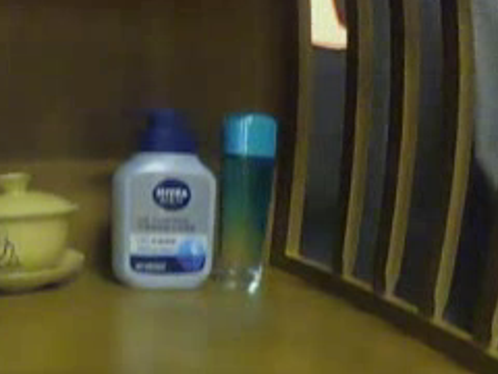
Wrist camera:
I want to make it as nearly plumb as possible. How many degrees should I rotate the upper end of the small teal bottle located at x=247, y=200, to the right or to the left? Turn it right by 1 degree
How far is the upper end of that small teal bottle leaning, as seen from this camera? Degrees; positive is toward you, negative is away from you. 7
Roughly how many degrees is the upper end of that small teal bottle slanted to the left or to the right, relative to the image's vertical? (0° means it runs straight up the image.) Right by 4 degrees
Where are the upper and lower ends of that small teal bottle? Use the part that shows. x=252, y=113 and x=239, y=290
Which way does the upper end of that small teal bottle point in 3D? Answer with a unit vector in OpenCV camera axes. (0.09, -0.99, -0.10)
